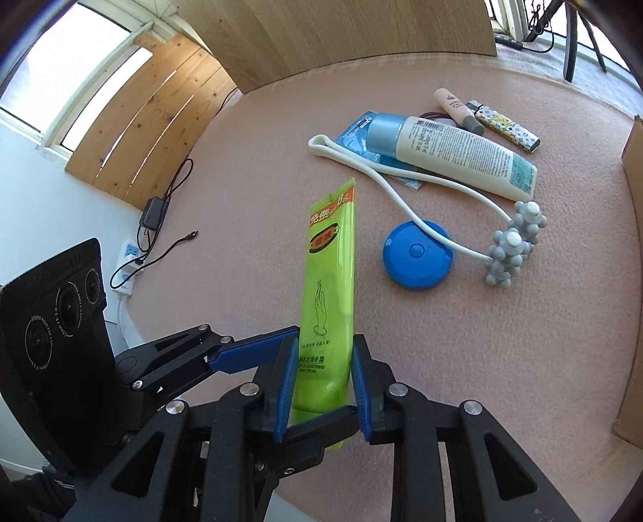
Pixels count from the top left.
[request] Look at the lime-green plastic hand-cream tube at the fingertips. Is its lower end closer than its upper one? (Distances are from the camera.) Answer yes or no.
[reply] yes
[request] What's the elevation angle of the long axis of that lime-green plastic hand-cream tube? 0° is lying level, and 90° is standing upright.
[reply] 5 degrees
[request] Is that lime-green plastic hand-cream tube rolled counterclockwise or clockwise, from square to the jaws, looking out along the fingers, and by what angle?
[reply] 5 degrees clockwise
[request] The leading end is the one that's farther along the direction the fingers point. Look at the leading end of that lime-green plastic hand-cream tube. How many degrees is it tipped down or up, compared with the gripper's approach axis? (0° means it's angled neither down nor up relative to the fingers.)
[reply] 53 degrees up
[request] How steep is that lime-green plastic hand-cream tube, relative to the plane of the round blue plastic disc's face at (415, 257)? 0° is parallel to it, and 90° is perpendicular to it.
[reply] 6 degrees
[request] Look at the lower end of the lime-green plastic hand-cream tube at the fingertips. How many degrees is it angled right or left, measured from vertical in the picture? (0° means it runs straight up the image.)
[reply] 4 degrees left
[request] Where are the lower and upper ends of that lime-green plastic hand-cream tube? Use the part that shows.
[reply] (318, 426) and (334, 177)
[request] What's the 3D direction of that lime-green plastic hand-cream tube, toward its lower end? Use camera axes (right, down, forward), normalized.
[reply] [-0.07, 0.90, -0.44]
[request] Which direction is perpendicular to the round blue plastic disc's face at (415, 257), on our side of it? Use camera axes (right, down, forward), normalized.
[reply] [-0.46, -0.32, -0.83]
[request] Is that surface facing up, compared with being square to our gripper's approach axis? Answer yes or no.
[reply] yes
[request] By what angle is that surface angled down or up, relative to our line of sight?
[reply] 20 degrees up
